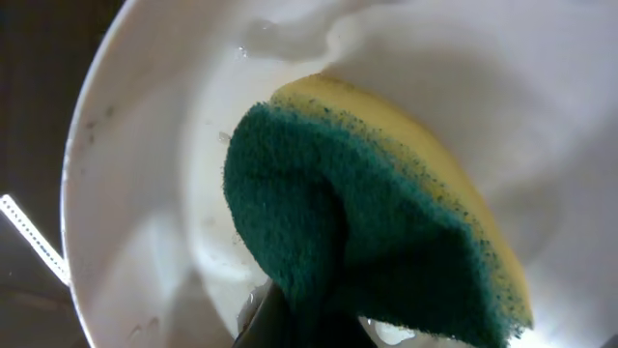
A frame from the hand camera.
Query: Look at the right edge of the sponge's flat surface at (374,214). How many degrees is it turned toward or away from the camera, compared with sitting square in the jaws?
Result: 2° toward
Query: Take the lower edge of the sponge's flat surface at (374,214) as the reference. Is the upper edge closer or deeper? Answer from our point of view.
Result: closer
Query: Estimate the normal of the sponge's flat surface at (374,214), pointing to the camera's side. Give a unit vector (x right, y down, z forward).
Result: [-0.04, 0.19, -0.98]
